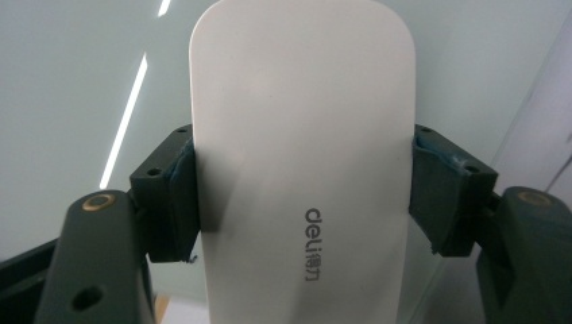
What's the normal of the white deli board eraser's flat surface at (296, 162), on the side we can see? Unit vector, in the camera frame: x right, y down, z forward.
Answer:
[0.06, 0.12, -0.99]
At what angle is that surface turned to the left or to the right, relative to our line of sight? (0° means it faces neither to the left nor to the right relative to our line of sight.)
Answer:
5 degrees right
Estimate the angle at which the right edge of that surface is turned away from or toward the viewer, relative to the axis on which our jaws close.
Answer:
4 degrees away
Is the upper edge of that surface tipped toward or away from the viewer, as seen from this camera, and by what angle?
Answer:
7 degrees toward
